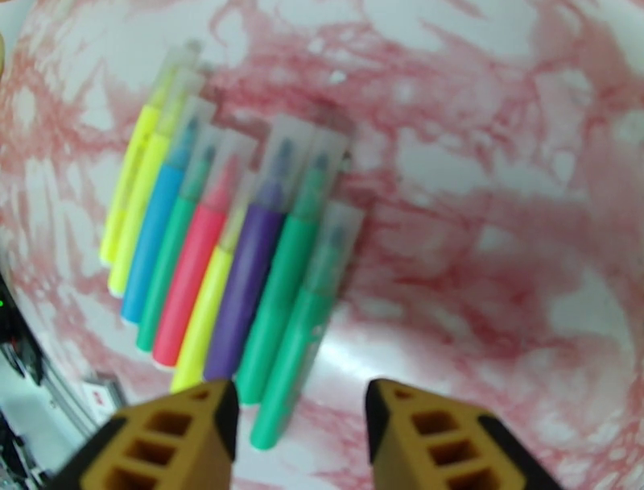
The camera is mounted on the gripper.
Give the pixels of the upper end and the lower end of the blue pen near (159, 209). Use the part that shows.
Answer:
(200, 98) and (130, 323)
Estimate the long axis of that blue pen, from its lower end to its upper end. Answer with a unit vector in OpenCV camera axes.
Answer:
(0.41, -0.89, -0.20)
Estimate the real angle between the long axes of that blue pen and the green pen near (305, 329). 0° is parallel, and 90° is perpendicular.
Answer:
6 degrees
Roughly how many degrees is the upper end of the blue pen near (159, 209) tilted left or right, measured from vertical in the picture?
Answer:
right by 17 degrees
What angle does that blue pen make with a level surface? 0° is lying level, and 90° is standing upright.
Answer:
2 degrees
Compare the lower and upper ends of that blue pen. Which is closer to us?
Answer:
the upper end
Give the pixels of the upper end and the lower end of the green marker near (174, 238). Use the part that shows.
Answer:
(216, 127) and (143, 351)
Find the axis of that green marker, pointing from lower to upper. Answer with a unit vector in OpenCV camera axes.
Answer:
(0.42, -0.88, -0.22)
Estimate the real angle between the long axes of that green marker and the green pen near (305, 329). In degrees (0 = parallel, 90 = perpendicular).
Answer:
8 degrees
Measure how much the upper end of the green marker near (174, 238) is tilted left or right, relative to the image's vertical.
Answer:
right by 18 degrees
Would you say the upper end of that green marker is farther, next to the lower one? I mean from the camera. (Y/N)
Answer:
N
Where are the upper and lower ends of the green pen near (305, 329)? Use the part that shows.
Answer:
(348, 204) and (260, 449)
